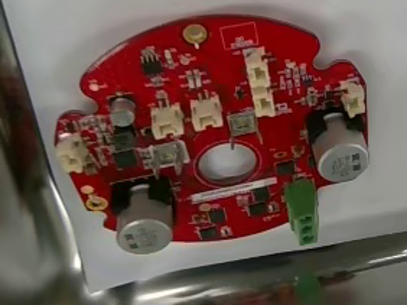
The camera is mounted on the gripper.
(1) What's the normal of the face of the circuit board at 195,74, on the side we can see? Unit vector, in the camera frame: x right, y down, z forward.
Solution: x=0.07, y=0.69, z=-0.72
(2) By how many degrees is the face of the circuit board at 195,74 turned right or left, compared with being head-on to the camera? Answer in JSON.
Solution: {"direction": "right", "degrees": 3}
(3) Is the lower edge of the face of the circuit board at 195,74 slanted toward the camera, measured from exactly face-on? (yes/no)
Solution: no
